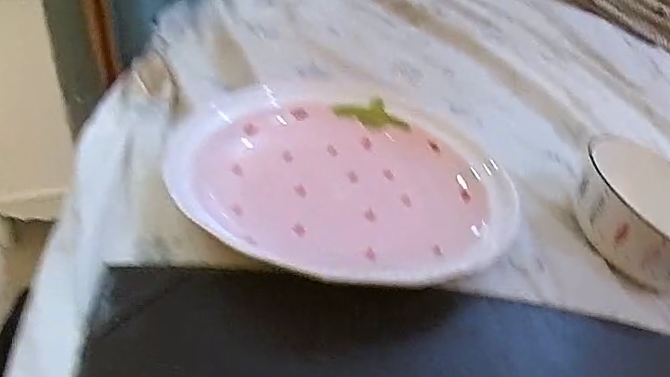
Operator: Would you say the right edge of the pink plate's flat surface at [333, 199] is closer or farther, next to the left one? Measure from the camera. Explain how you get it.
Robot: Normal (right, down, forward): x=0.15, y=-0.77, z=-0.62
Result: farther
